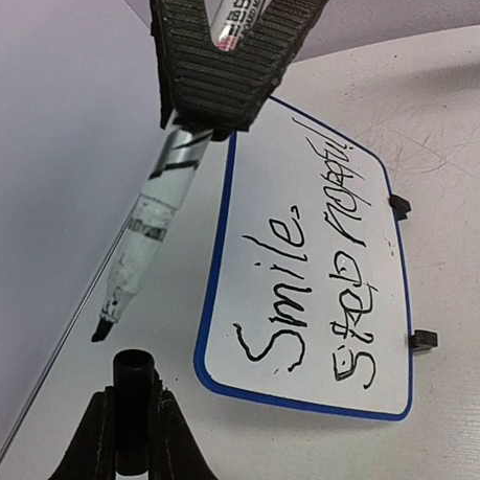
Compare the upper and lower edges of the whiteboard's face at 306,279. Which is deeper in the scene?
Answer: upper
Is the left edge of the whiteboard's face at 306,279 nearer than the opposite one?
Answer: yes
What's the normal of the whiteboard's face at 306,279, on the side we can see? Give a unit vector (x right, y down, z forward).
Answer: x=0.48, y=-0.44, z=-0.76
